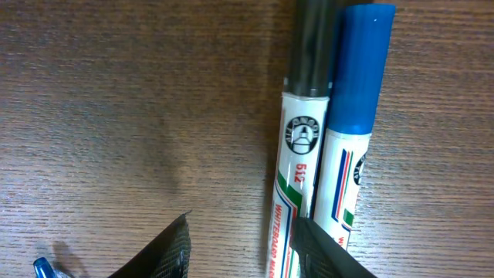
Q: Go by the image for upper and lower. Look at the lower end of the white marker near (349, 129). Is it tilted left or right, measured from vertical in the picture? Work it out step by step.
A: Ends: lower (329, 244); upper (370, 4)
Result: Left
